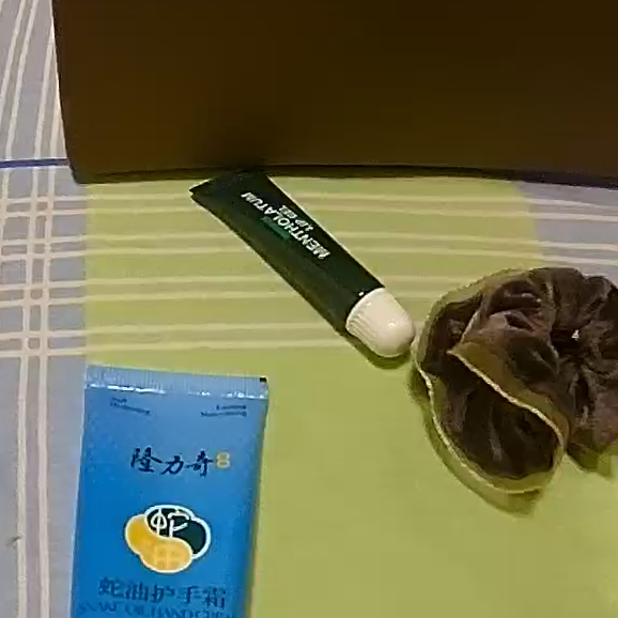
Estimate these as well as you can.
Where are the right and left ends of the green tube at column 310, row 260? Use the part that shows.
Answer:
column 405, row 357 and column 212, row 166
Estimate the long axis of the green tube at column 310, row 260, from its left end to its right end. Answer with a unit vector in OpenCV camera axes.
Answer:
x=0.62, y=0.65, z=-0.44
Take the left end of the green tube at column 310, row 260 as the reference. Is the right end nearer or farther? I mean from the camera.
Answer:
nearer
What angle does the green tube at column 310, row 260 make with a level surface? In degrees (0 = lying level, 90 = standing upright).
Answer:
4 deg
